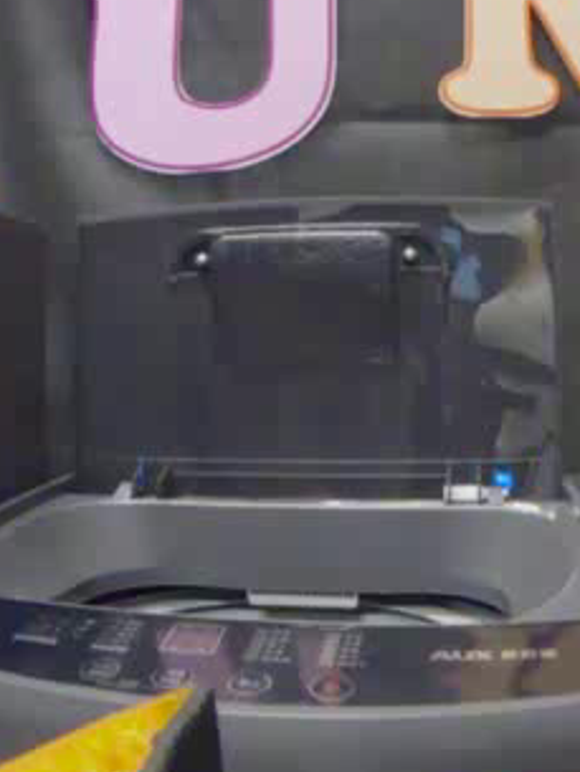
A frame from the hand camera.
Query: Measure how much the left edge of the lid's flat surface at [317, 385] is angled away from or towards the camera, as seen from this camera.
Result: away from the camera by 10°
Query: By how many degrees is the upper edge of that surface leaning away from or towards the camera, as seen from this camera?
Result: towards the camera by 3°
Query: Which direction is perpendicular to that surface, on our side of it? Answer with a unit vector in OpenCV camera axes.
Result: (-0.21, 0.04, -0.98)
